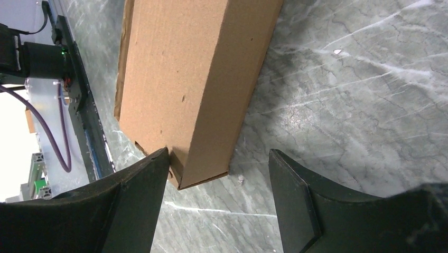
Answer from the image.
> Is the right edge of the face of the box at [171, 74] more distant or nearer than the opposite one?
nearer
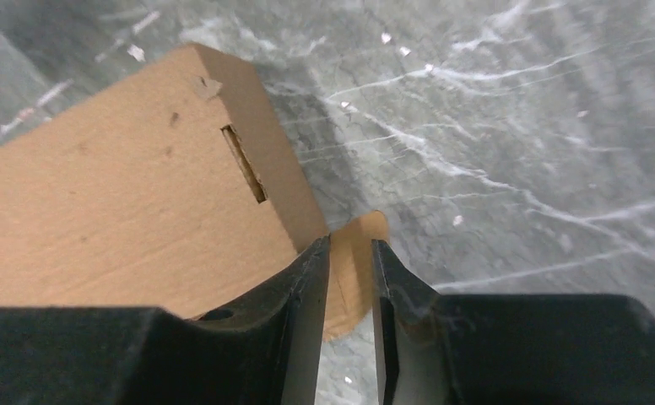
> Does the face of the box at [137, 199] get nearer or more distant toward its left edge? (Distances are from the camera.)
more distant
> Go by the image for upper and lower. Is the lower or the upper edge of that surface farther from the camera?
lower
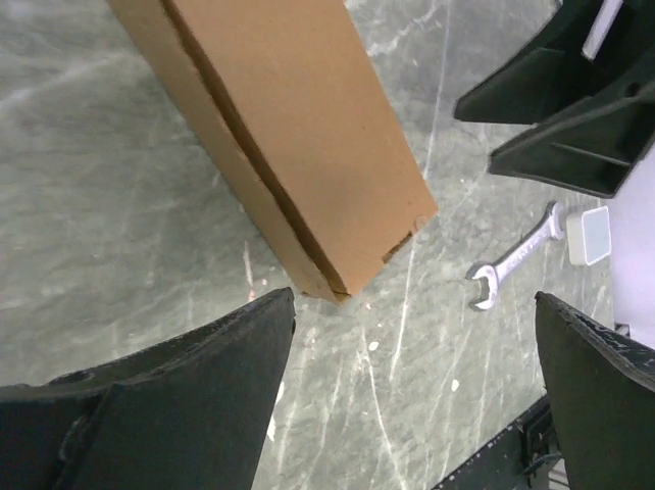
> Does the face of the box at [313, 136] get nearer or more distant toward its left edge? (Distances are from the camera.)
nearer
